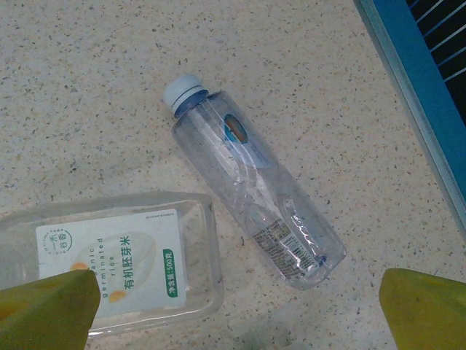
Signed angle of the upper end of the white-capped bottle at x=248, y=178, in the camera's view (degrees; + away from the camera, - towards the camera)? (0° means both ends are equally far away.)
5
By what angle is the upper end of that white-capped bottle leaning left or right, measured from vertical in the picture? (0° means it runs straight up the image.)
Left by 38 degrees.
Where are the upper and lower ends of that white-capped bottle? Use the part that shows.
x=172, y=82 and x=325, y=277
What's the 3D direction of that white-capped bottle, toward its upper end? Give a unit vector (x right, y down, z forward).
x=-0.61, y=-0.78, z=0.11
